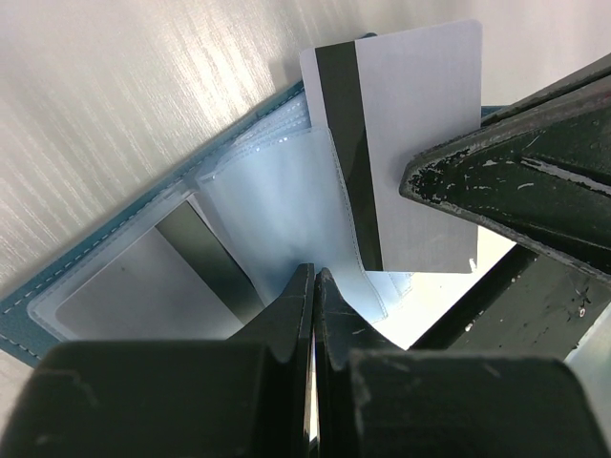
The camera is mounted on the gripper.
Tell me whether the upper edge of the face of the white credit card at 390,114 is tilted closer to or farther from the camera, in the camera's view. Closer to the camera
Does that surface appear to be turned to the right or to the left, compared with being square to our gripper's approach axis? To the left
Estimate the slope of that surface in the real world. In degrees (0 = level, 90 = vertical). 51 degrees
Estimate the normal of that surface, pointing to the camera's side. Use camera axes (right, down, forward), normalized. (-0.32, 0.52, -0.79)
